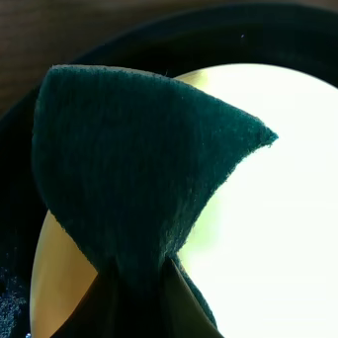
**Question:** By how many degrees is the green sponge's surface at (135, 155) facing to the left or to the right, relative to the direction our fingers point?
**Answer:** 3° to the left

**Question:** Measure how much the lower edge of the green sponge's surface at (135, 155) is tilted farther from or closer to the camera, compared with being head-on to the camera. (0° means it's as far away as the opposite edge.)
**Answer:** 3° closer to the camera

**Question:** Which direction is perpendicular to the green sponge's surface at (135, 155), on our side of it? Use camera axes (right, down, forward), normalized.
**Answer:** x=0.05, y=-0.01, z=-1.00

